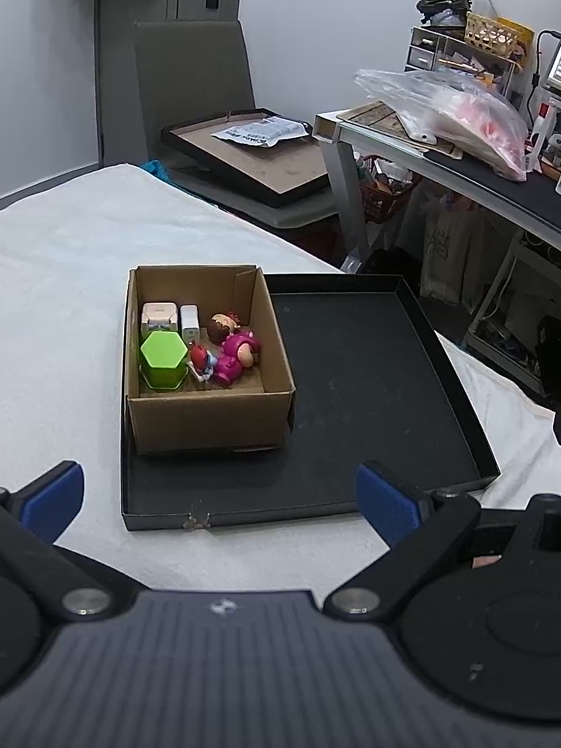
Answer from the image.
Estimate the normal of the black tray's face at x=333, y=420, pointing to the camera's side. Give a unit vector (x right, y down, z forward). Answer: x=0.17, y=-0.64, z=-0.75
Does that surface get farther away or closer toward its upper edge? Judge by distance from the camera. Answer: Farther away.
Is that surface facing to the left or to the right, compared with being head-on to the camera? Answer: Right.
